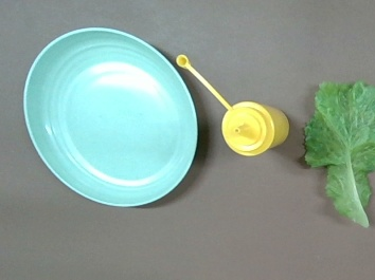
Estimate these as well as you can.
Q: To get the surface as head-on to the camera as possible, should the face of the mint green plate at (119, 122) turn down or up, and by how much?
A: turn it up by 1°
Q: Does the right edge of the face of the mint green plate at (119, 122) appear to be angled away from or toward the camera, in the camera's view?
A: toward
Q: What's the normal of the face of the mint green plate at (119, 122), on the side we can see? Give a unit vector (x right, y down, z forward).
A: (-0.32, 0.04, -0.95)
